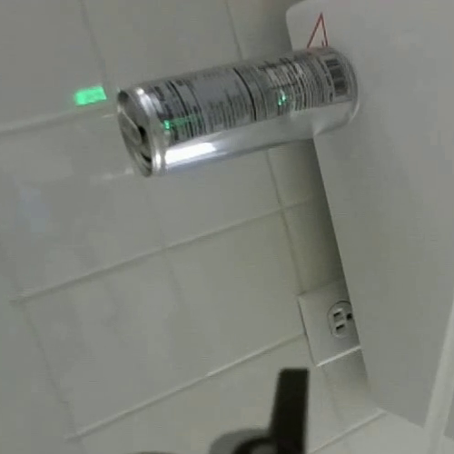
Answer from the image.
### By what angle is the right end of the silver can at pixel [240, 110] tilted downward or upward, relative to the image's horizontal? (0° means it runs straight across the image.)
up by 12°

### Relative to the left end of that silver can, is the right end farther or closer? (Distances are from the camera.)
farther

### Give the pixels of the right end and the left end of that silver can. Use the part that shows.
[357, 84] and [122, 135]

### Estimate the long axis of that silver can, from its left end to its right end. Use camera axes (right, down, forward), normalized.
(0.89, -0.28, 0.37)

